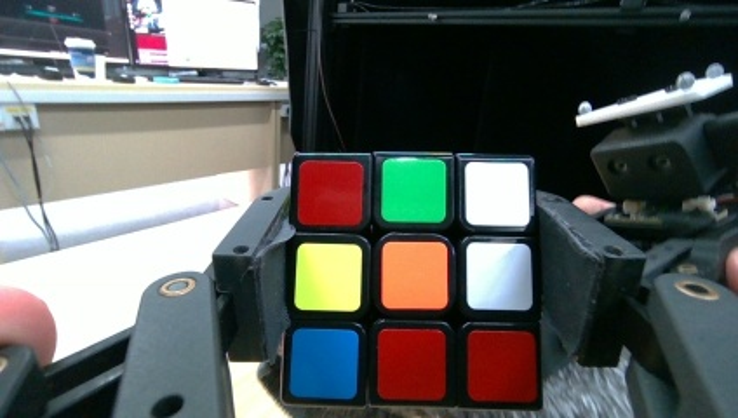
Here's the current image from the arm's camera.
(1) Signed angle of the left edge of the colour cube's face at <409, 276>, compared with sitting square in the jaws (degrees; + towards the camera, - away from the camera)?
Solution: -4
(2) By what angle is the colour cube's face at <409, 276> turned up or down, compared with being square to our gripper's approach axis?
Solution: Up by 23°
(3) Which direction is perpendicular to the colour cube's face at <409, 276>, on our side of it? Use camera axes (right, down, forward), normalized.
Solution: x=-0.06, y=-0.09, z=-0.99
